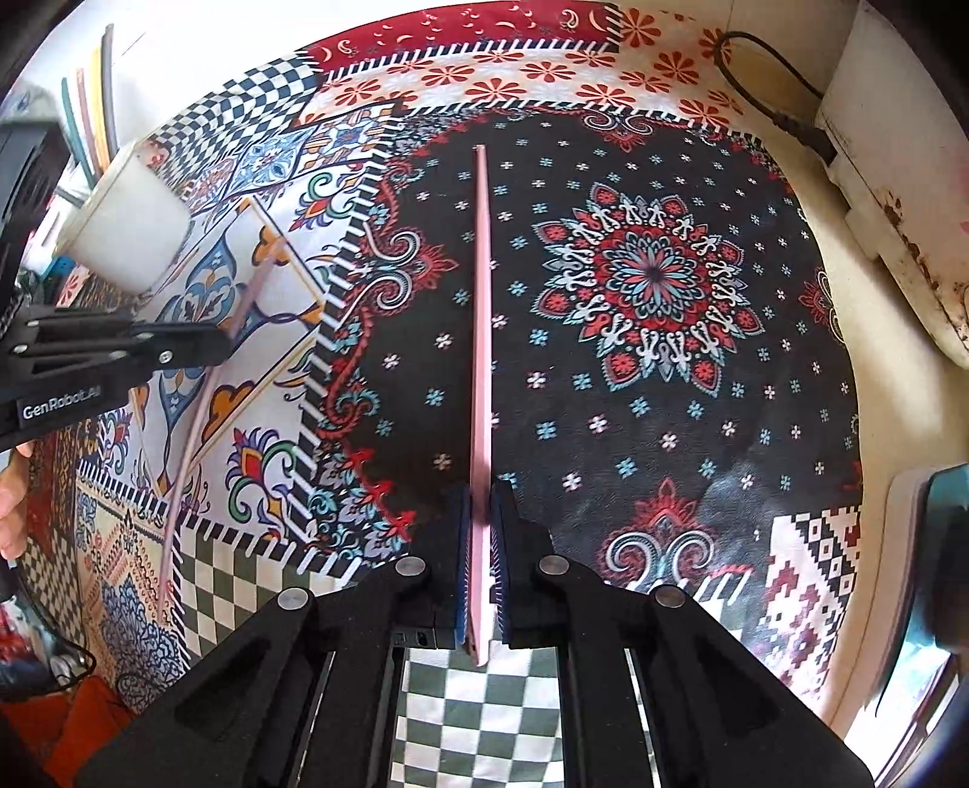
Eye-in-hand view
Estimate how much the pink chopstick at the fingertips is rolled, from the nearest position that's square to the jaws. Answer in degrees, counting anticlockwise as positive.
-1
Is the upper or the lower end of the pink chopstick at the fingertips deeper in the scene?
Upper.
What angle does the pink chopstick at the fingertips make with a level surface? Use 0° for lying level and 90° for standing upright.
2 degrees.
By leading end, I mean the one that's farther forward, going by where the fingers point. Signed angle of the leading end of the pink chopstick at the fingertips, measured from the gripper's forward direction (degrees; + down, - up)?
-59
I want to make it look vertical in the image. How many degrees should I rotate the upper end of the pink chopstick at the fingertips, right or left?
0 degrees.
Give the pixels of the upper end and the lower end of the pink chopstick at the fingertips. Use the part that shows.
[482, 145] and [478, 665]
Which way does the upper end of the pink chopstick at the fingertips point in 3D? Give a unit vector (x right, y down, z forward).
x=0.00, y=-0.96, z=0.29
